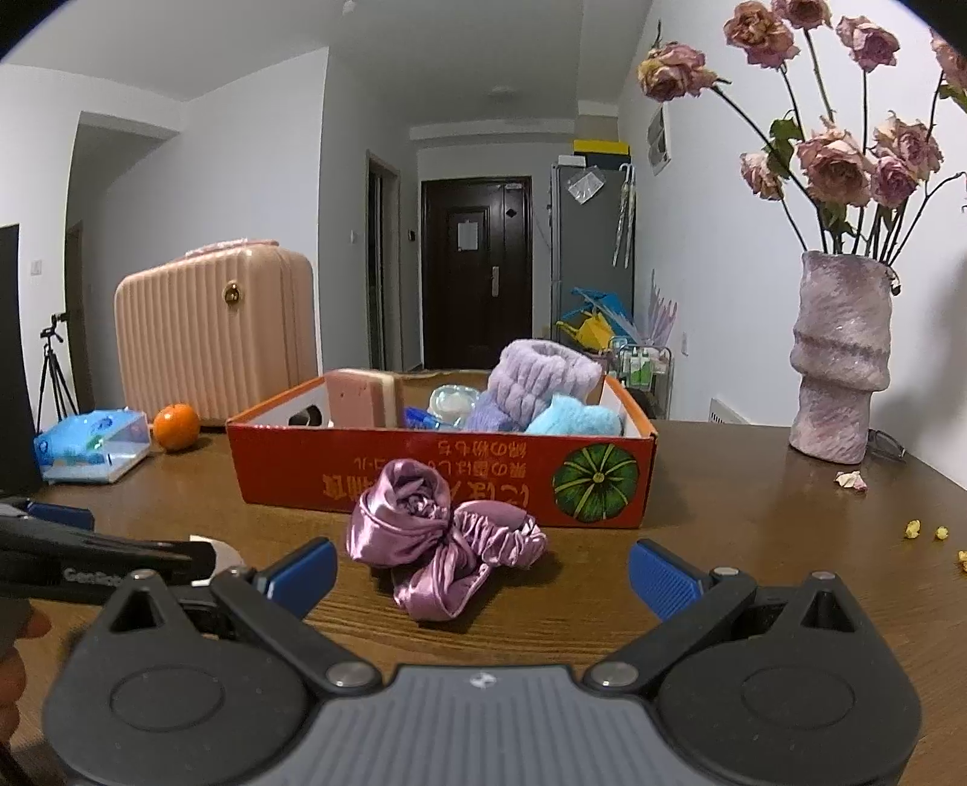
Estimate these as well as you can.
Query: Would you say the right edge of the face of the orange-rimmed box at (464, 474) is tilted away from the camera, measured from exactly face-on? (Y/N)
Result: N
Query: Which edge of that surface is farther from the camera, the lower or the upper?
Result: lower
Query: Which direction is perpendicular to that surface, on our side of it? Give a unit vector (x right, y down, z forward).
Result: x=-0.12, y=0.27, z=-0.95
